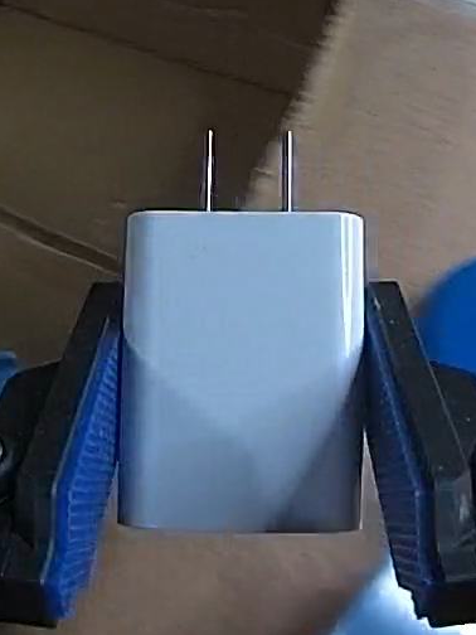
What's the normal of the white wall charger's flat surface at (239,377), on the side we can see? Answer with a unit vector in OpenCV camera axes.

(-0.02, -0.03, -1.00)

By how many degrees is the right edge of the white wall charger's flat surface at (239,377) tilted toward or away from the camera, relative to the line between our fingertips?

Toward by 1 deg

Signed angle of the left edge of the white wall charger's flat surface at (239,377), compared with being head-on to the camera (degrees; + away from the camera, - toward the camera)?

1

